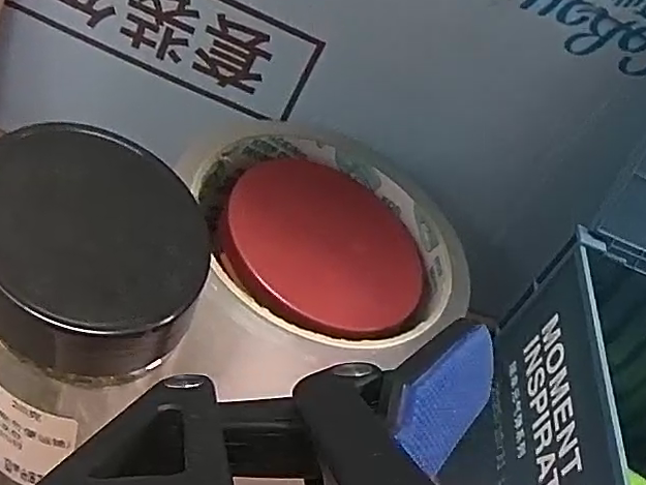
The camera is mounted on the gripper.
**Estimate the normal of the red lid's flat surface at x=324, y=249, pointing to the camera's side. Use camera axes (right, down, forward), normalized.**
x=0.37, y=-0.67, z=-0.65

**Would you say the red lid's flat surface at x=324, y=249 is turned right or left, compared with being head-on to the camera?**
right

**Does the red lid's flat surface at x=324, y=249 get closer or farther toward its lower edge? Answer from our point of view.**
closer

